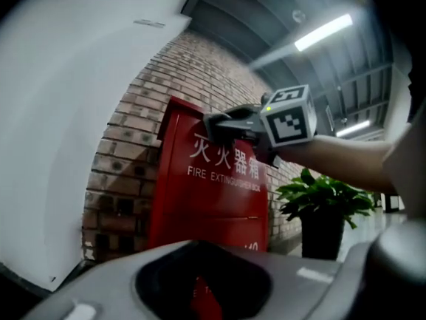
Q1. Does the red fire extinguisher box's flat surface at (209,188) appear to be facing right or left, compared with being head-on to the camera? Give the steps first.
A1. Normal (right, down, forward): [0.57, -0.32, -0.75]
Result: right

